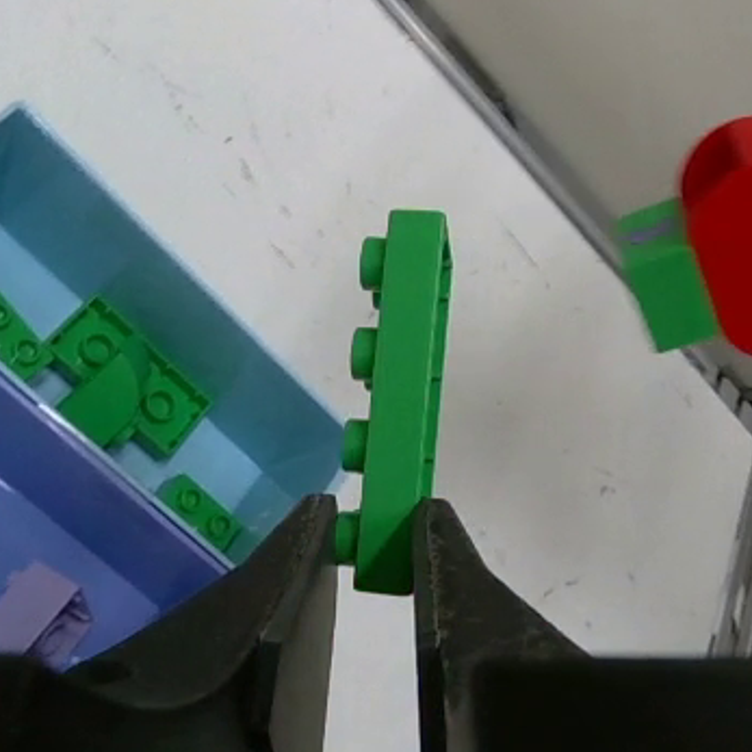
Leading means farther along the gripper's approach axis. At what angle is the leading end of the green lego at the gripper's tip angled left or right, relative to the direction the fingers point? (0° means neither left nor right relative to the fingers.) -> 8° right
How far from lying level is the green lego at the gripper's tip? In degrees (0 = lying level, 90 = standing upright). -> 13°
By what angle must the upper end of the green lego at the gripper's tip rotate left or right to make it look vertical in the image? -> turn it 7° left
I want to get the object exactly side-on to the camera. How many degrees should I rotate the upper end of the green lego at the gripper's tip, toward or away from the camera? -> turn it 8° toward the camera
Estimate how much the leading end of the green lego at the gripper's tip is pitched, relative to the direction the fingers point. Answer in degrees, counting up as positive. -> 33
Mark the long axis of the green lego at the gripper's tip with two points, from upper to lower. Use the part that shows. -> (x=423, y=211) and (x=376, y=593)
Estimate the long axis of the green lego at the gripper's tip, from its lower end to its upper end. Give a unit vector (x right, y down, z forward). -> [0.12, -0.98, 0.16]
